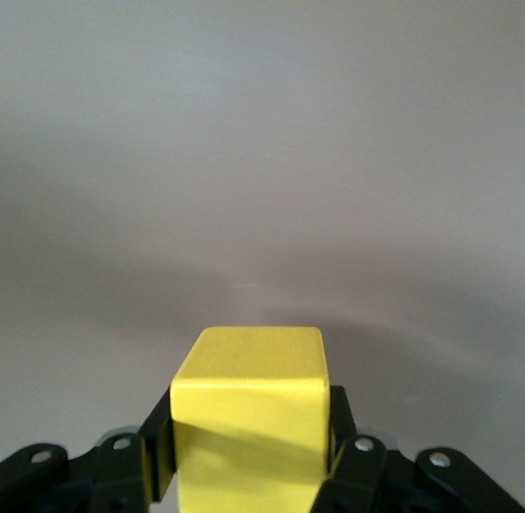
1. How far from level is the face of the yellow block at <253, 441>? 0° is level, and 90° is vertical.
7 degrees
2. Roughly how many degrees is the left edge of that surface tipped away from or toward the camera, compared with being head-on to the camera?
5 degrees away
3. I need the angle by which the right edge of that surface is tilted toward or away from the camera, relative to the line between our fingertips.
1 degree toward
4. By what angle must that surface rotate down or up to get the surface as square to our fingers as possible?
turn it 2 degrees up
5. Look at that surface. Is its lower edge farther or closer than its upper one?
farther
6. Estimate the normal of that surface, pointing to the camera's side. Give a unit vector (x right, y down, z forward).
x=-0.06, y=0.14, z=-0.99
